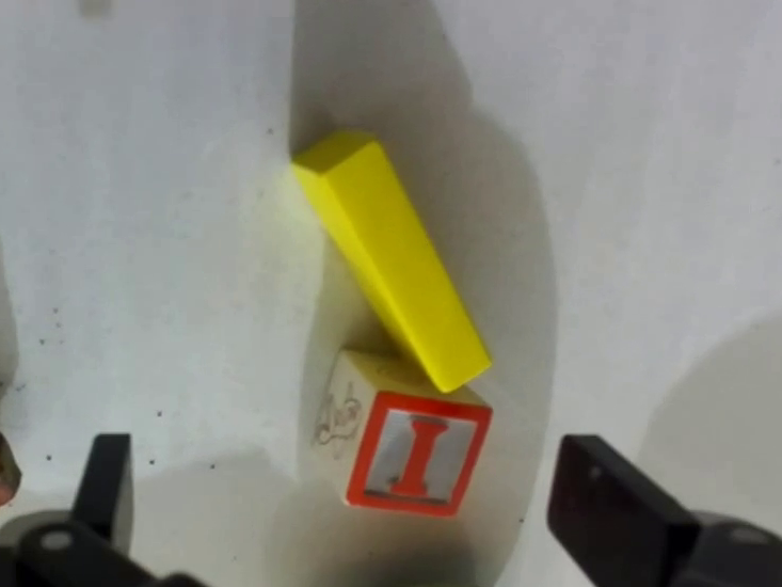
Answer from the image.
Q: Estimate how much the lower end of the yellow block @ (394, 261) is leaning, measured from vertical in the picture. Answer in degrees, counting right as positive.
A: 30
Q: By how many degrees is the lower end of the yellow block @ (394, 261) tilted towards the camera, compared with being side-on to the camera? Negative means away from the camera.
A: -22
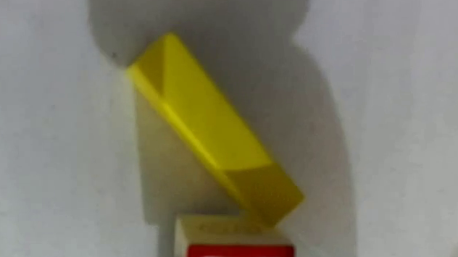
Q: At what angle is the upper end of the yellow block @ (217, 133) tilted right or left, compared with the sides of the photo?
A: Left by 38°
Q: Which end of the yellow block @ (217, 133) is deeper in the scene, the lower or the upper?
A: Lower
